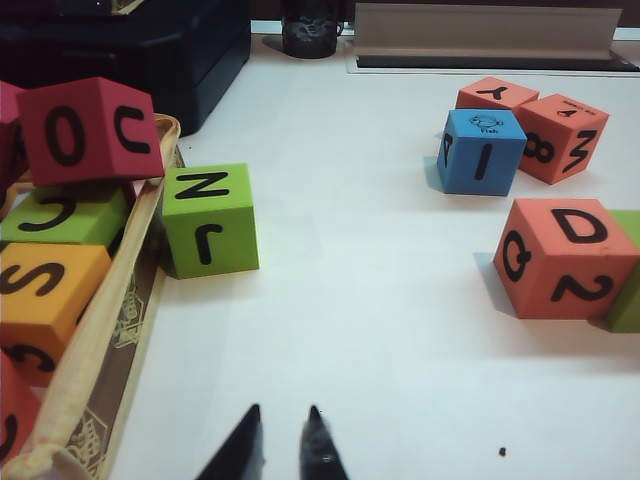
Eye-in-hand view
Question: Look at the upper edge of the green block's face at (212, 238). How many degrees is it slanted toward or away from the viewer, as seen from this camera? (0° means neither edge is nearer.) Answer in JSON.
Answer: {"direction": "toward", "degrees": 39}

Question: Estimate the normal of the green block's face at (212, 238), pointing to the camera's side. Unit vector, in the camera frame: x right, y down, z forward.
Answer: x=0.22, y=0.63, z=-0.74

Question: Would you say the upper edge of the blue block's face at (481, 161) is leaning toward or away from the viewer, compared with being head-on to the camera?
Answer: Toward

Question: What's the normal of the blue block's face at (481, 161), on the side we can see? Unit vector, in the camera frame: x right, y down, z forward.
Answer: x=-0.09, y=0.64, z=-0.76

